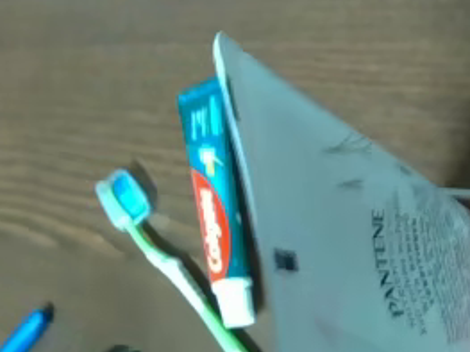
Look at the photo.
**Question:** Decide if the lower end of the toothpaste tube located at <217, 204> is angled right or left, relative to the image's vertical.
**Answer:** Right.

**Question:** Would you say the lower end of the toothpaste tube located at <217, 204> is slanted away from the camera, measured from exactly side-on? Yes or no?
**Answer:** No.

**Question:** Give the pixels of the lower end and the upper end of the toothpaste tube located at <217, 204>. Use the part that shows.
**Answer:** <239, 327> and <196, 81>

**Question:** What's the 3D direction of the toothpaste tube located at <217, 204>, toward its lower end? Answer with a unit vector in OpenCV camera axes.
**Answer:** [0.17, 0.91, -0.38]

